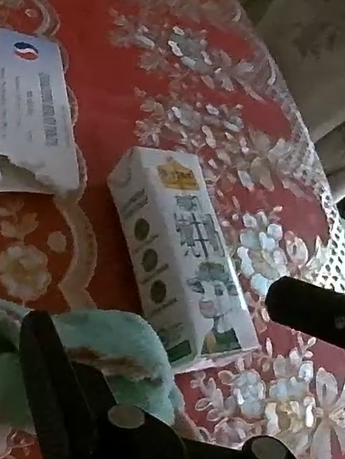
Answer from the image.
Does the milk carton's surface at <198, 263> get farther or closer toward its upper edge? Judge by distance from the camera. Farther
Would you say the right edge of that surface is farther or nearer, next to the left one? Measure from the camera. Farther
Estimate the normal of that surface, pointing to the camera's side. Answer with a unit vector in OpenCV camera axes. [0.55, -0.49, -0.68]
